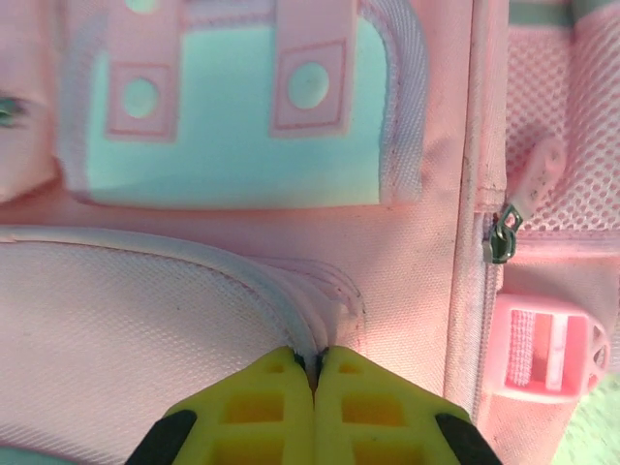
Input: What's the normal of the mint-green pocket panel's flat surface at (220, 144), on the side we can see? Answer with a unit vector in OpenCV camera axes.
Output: (-0.20, 0.02, -0.98)
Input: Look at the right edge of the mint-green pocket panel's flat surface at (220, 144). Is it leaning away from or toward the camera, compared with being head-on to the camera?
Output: toward the camera
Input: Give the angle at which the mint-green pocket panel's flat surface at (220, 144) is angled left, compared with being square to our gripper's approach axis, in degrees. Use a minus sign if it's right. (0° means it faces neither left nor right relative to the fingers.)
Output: 11
